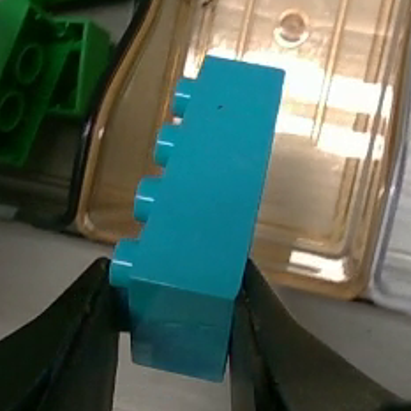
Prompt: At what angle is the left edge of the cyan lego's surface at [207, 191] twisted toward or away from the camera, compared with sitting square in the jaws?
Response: toward by 3°

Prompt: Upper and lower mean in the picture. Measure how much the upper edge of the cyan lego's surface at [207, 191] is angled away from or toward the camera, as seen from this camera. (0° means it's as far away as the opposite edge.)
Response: away by 41°

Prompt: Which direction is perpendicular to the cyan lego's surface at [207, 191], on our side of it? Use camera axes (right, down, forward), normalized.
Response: x=0.06, y=-0.63, z=-0.77

